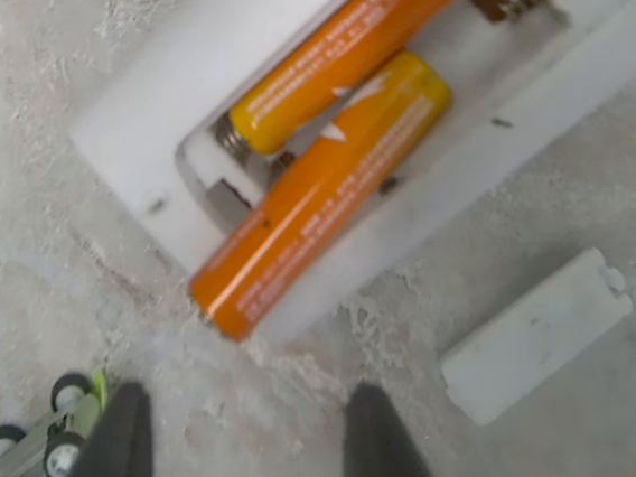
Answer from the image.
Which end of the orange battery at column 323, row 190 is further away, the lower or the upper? lower
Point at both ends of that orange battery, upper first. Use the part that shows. column 429, row 66 and column 212, row 320
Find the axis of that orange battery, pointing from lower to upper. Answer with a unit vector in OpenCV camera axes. [0.67, -0.70, -0.24]
